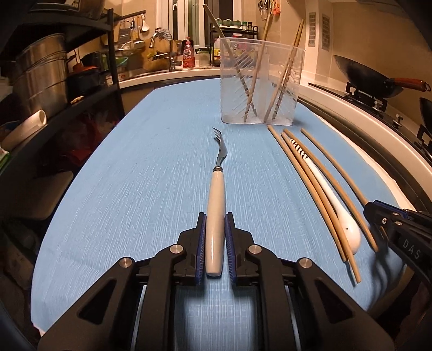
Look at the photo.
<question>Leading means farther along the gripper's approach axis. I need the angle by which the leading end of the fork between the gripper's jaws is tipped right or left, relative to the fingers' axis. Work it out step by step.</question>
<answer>Ends: upper (223, 128); lower (210, 277)
Axis, lower to upper (right, down, forward): [0.07, -0.59, 0.80]
Fingers: [-0.01, -0.26, 0.96]
Result: right by 5 degrees</answer>
